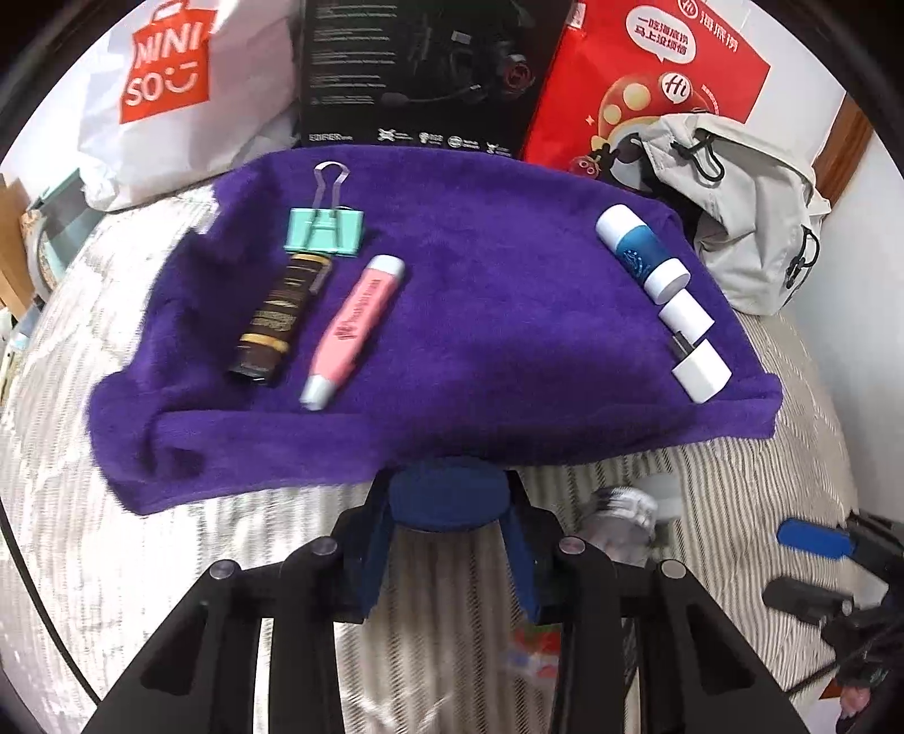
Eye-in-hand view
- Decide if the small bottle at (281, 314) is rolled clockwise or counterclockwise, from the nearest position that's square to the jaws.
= clockwise
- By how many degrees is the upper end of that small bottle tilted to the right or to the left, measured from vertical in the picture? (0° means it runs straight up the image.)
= to the right by 28 deg
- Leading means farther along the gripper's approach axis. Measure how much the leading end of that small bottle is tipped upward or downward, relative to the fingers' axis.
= upward by 45 deg
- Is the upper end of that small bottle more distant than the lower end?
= yep
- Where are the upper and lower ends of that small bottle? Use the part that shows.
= (318, 251) and (249, 380)
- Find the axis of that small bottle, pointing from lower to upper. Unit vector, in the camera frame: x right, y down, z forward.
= [0.14, -0.82, 0.55]
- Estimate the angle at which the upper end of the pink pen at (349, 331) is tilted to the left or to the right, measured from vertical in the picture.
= to the right by 29 deg
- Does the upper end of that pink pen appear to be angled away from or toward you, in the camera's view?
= away from me
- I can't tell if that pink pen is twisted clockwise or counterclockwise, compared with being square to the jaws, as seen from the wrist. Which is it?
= clockwise
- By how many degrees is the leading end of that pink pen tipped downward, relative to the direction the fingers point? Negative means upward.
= -46
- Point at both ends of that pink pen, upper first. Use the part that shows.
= (393, 255) and (308, 409)
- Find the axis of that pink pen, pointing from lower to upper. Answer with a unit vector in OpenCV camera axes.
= [0.27, -0.80, 0.53]
